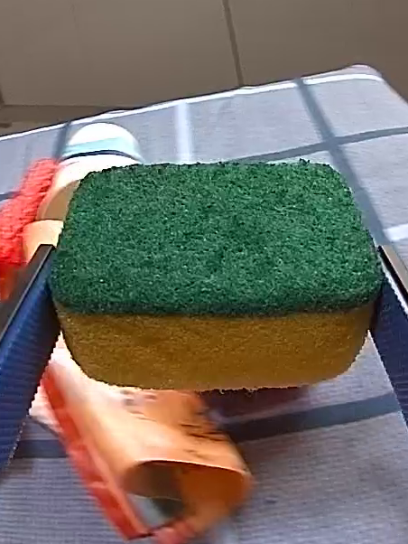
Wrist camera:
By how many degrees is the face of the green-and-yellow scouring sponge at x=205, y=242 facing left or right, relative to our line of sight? 1 deg right
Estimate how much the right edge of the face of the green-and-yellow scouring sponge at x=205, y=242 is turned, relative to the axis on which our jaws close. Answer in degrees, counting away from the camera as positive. 1
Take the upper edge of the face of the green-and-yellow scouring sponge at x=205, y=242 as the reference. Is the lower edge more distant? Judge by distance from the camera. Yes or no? no
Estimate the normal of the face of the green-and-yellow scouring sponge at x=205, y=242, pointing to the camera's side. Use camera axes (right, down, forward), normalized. x=0.00, y=-0.73, z=-0.69
